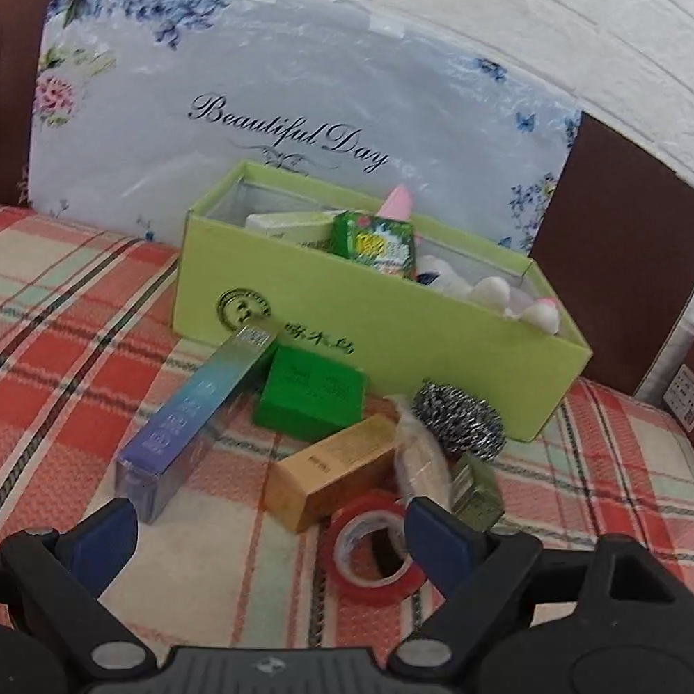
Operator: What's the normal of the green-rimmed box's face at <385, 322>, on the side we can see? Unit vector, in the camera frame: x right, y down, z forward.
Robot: x=-0.06, y=0.55, z=-0.83
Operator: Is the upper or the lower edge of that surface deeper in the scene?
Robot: lower
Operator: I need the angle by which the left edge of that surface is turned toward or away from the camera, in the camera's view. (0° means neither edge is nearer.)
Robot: 0°
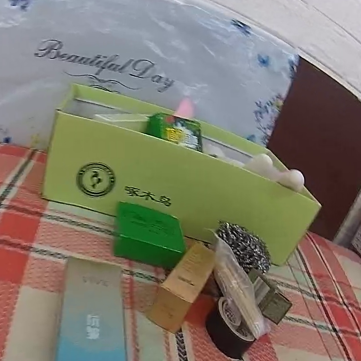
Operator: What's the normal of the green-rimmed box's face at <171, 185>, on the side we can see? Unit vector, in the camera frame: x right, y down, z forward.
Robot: x=0.14, y=0.44, z=-0.89
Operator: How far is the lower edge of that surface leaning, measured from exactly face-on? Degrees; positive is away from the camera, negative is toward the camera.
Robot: 27
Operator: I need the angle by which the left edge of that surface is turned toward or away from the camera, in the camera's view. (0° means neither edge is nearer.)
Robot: 7° toward
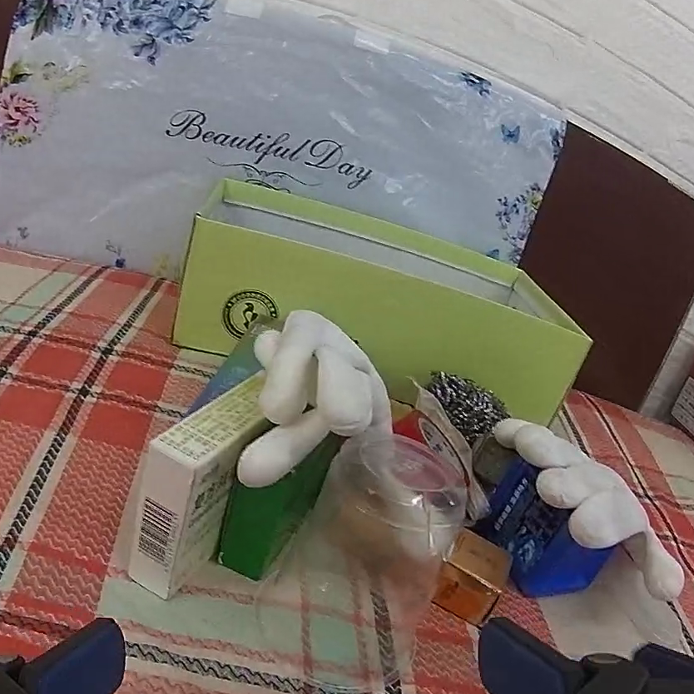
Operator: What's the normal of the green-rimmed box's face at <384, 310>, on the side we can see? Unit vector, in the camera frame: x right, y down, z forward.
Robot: x=0.06, y=0.42, z=-0.90
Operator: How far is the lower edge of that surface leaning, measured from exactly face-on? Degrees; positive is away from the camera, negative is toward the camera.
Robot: 22
